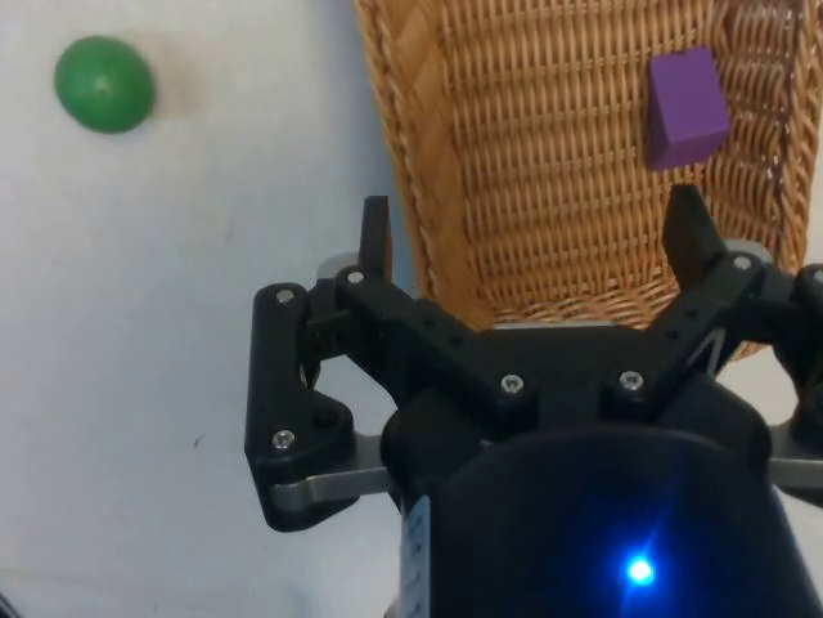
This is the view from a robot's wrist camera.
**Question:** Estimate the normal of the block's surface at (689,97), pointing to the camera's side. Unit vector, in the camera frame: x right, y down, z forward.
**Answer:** (-0.12, 0.00, -0.99)

